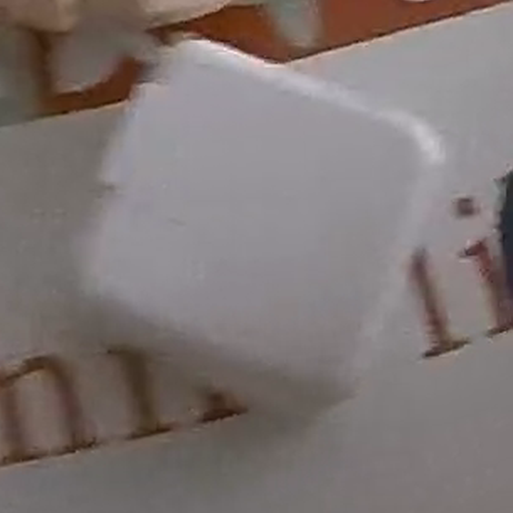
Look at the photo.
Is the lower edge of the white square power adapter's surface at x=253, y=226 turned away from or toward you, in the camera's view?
toward
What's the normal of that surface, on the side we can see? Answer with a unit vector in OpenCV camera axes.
(0.06, -0.19, -0.98)
